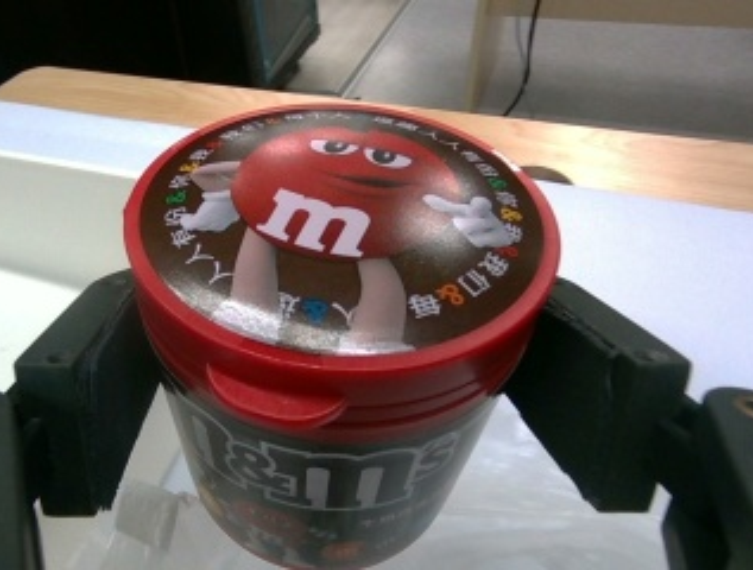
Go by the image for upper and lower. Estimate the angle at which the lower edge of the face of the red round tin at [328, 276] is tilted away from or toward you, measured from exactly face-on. Toward by 41°.
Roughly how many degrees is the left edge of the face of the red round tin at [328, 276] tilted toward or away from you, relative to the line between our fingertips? 0°.
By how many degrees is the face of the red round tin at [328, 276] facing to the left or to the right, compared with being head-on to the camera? Right by 4°.
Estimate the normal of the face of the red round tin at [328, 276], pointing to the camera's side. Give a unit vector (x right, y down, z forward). (0.12, -0.64, -0.76)
